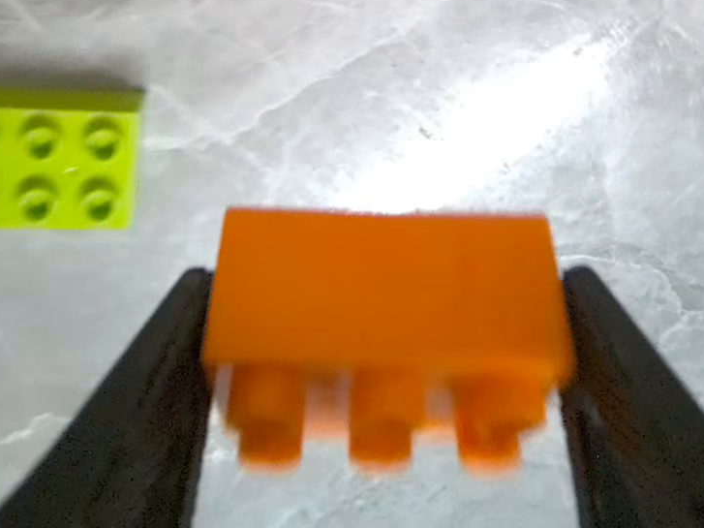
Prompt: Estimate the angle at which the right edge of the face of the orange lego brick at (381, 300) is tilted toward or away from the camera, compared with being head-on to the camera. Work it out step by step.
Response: Normal (right, down, forward): (0.02, -0.41, -0.91)
Result: away by 3°

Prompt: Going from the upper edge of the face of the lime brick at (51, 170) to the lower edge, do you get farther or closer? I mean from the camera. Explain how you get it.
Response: Normal (right, down, forward): (0.17, 0.44, -0.88)
Result: farther

